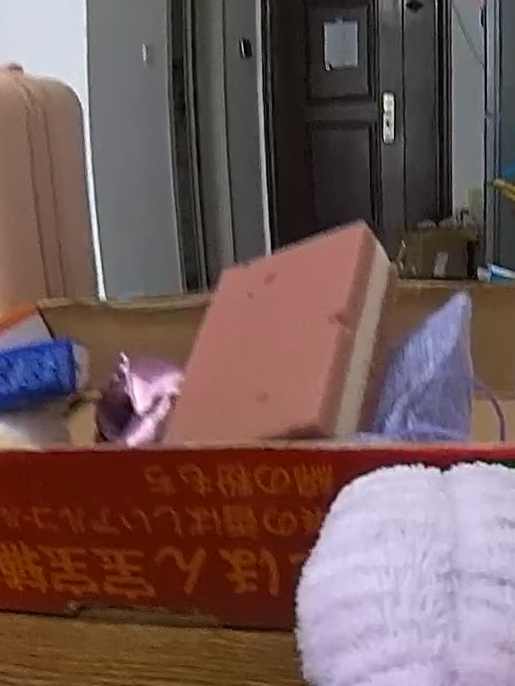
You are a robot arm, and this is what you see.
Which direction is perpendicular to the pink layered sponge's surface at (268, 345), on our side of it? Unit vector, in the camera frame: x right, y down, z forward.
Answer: (-0.55, -0.65, -0.53)
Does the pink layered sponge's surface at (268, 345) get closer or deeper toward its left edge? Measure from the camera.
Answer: Deeper.
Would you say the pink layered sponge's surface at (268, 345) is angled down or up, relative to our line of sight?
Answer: Up.
